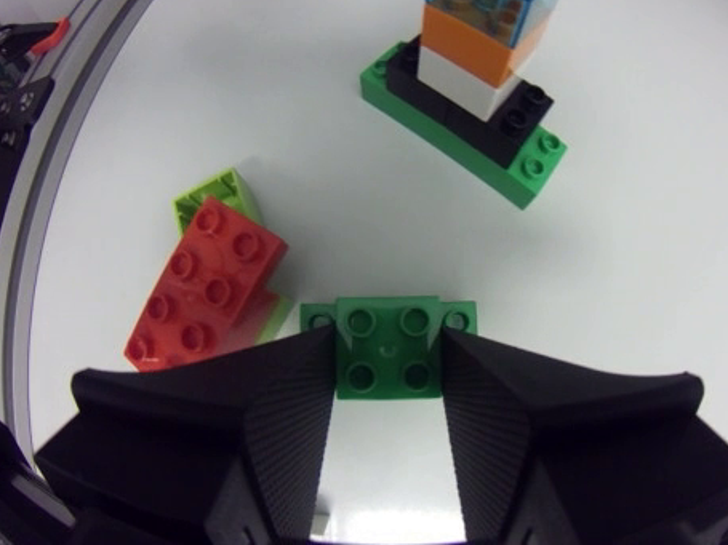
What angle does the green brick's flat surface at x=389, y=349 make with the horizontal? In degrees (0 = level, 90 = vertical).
5°
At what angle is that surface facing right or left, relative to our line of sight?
0°
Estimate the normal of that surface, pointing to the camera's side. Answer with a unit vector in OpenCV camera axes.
[-0.06, -0.10, -0.99]
